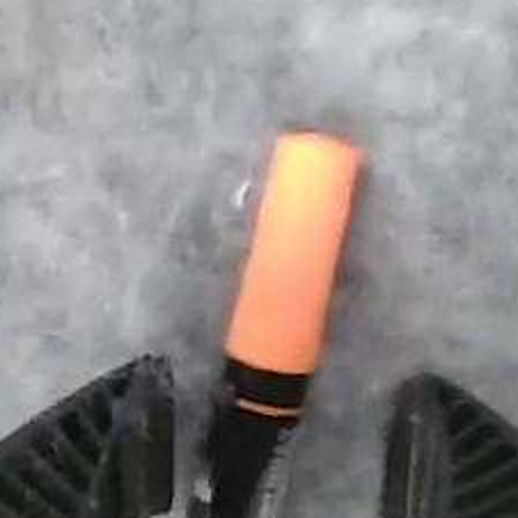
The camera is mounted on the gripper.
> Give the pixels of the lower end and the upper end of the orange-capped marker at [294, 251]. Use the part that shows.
[266, 371] and [322, 132]
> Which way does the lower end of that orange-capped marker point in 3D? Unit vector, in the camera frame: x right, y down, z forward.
[-0.22, 0.96, 0.15]
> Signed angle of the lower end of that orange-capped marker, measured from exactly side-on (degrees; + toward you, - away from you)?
-8
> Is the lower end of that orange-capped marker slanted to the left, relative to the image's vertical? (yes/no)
Yes.
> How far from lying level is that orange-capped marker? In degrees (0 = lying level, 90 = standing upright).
0 deg.
